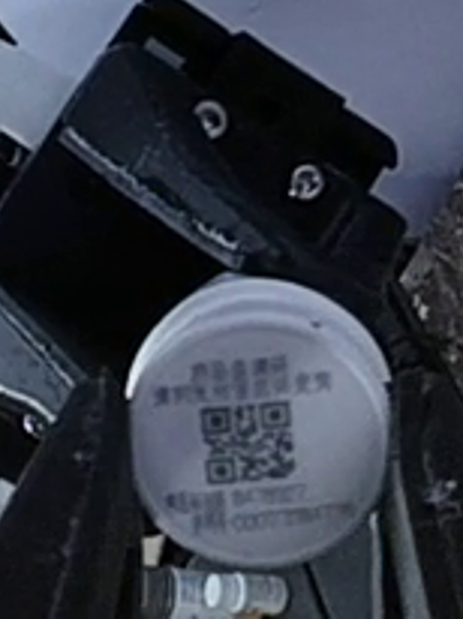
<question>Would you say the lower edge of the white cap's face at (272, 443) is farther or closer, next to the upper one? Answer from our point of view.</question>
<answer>farther</answer>
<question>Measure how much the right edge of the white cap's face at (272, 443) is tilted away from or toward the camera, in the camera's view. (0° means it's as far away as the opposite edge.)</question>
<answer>4 deg away from the camera</answer>
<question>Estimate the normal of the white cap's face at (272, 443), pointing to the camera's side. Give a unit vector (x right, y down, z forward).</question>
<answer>x=0.02, y=0.35, z=-0.94</answer>
